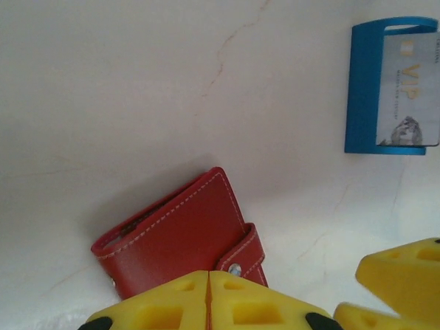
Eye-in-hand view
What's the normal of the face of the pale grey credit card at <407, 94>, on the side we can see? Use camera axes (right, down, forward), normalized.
(0.00, -0.02, -1.00)
